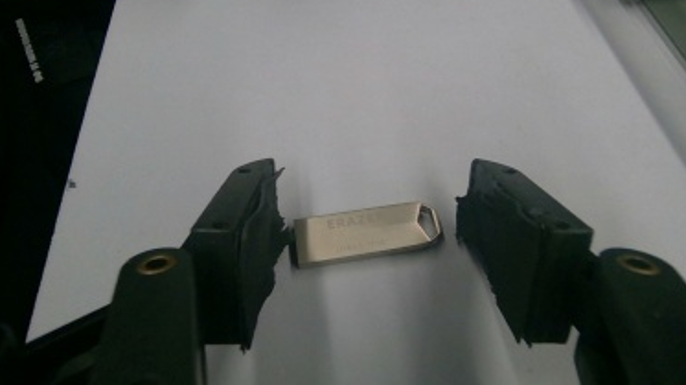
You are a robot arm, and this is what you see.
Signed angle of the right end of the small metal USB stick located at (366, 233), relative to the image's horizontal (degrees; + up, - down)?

8

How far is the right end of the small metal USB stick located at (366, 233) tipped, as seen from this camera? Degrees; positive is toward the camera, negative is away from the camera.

-7

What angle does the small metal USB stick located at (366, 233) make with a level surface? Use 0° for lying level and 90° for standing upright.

0 deg.

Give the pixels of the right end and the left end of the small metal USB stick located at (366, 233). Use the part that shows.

(439, 223) and (294, 243)

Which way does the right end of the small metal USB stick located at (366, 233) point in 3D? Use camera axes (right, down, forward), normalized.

[0.99, -0.12, 0.08]

